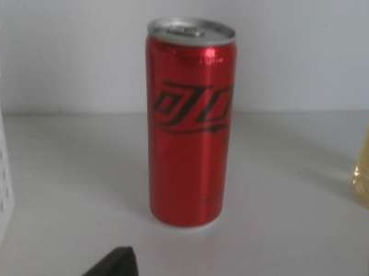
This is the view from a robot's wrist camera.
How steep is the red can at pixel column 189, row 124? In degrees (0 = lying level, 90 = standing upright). 88 degrees
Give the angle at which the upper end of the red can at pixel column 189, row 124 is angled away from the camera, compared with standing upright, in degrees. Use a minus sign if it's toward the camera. -2
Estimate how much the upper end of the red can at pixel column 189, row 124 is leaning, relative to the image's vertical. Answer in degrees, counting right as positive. 2
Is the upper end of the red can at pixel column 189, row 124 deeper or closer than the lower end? closer
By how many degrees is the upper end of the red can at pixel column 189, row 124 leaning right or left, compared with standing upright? 1 degree right
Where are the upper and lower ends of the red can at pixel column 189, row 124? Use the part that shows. column 194, row 17 and column 185, row 226
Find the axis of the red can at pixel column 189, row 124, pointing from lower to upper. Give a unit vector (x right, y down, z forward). (0.03, -0.85, -0.53)
